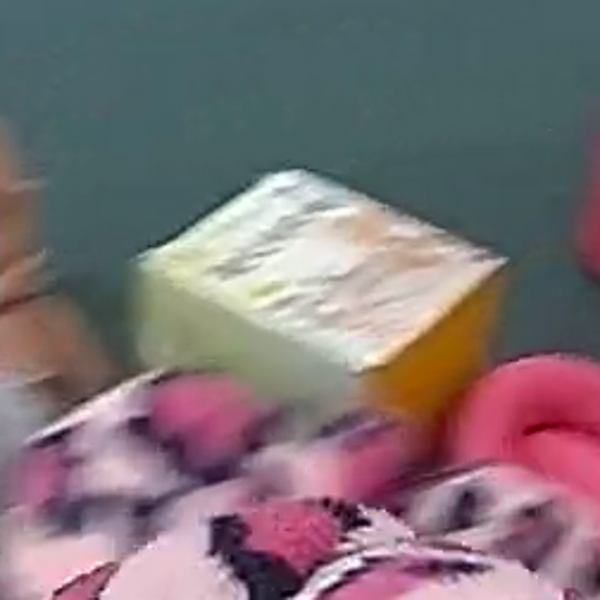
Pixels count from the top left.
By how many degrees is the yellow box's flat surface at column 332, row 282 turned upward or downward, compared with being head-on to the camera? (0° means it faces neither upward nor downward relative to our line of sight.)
54 degrees upward
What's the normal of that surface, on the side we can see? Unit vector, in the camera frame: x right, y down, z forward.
x=0.07, y=-0.80, z=-0.60
